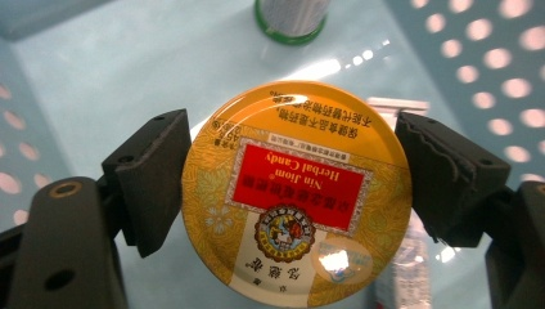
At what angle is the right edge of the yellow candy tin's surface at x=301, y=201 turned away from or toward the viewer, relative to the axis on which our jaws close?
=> Away from the viewer by 1 deg
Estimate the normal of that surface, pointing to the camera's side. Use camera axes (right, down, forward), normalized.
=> x=0.02, y=-0.07, z=-1.00
